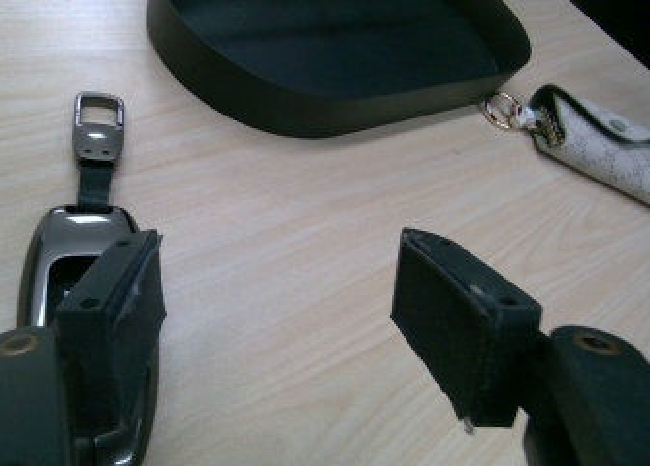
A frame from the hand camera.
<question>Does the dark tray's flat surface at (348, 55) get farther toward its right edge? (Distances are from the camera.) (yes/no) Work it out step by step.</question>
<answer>Normal (right, down, forward): [0.47, -0.47, -0.75]
Result: yes</answer>
